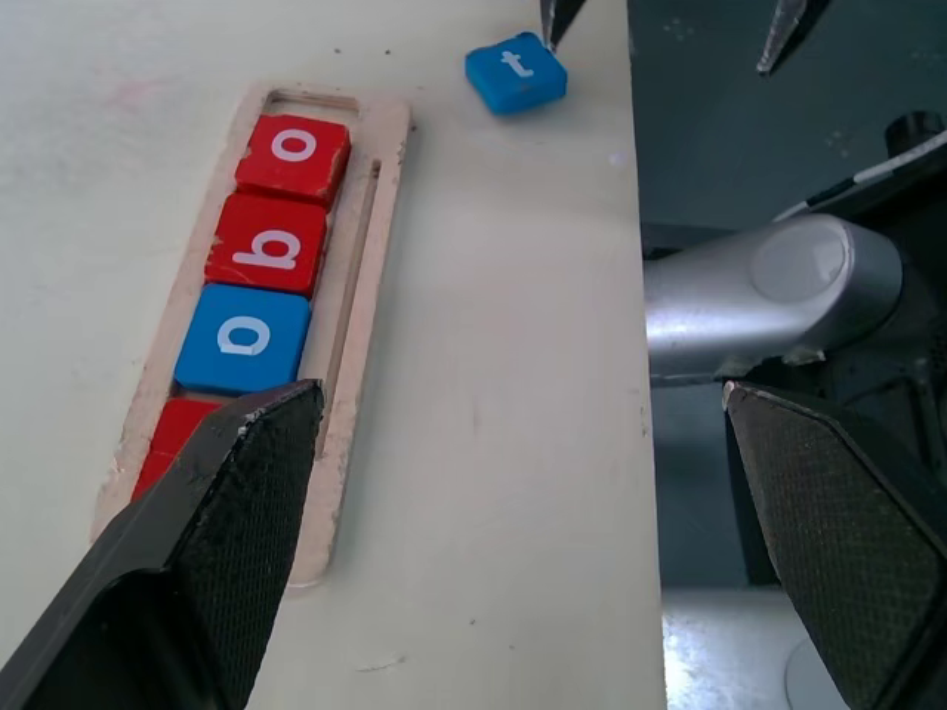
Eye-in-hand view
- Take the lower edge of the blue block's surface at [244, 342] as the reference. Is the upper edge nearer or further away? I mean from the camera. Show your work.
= Normal (right, down, forward): (0.11, -0.41, -0.90)
Result: Further away
